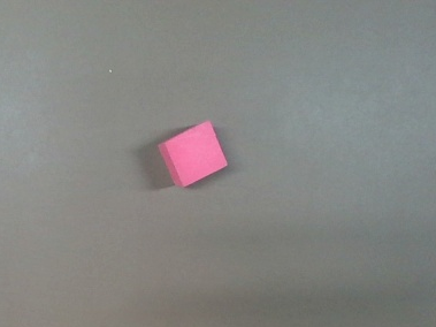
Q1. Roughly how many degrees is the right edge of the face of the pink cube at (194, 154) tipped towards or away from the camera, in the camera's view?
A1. Away by 11°.

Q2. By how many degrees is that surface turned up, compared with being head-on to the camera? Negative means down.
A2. 2

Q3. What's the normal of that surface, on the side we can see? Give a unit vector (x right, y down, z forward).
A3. (0.23, -0.02, -0.97)

